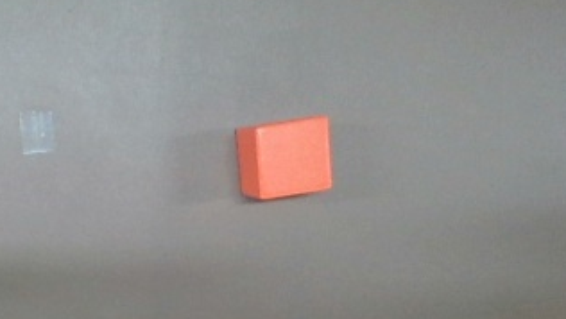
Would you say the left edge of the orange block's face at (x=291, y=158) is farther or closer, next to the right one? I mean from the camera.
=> Closer.
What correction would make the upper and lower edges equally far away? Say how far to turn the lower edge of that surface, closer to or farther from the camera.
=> Turn it closer to the camera by 3 degrees.
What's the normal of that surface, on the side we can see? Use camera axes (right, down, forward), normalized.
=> x=0.33, y=0.05, z=-0.94
